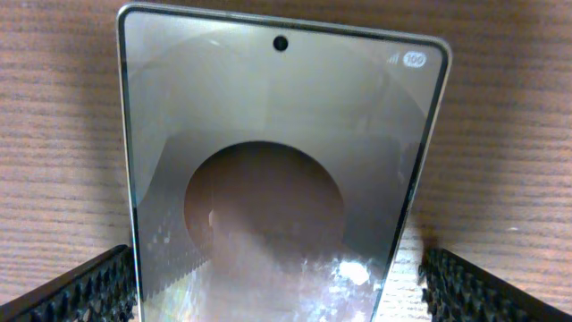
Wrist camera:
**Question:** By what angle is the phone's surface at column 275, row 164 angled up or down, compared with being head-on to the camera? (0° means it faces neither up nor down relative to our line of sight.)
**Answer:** Down by 22 degrees

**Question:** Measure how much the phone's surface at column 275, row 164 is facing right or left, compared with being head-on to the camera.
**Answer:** Left by 4 degrees

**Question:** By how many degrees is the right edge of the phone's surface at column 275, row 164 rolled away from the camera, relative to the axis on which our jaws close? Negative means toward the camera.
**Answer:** -1

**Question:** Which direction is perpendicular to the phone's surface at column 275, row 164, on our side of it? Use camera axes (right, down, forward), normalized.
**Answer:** x=-0.03, y=0.36, z=-0.93

